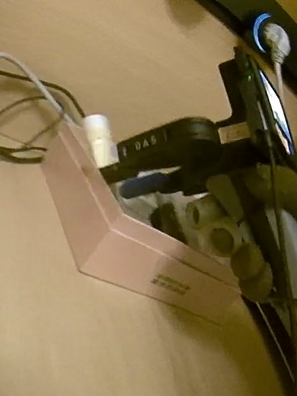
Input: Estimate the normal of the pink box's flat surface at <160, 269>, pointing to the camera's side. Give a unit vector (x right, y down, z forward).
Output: [0.37, 0.51, -0.78]
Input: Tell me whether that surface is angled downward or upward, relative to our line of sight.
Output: Downward
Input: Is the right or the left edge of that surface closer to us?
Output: The left edge
